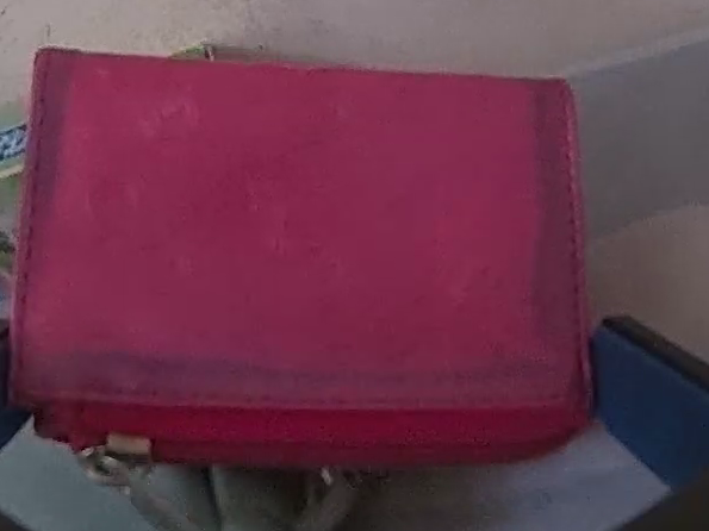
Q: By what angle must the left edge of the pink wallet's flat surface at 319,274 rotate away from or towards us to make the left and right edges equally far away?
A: Turn it away from us by 5°
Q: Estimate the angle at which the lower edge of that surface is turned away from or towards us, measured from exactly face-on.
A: Towards by 14°
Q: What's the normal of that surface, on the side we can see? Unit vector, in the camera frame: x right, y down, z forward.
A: x=0.12, y=-0.25, z=-0.96
